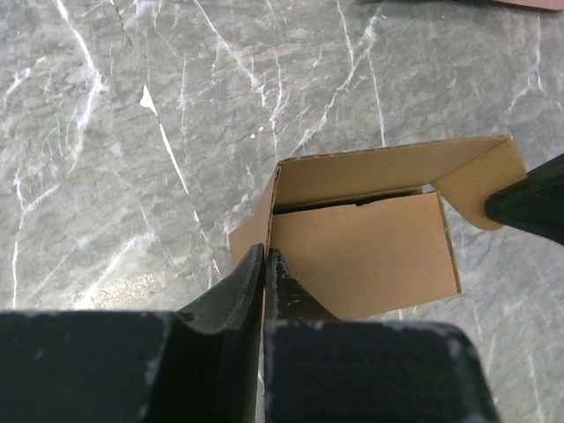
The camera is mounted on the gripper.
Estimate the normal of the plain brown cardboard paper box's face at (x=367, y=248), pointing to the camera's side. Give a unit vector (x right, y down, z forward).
x=0.22, y=-0.10, z=-0.97
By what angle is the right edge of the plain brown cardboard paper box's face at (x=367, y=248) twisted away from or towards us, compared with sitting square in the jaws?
Away from us by 13°
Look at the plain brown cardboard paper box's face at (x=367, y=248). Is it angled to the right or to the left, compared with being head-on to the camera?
To the right
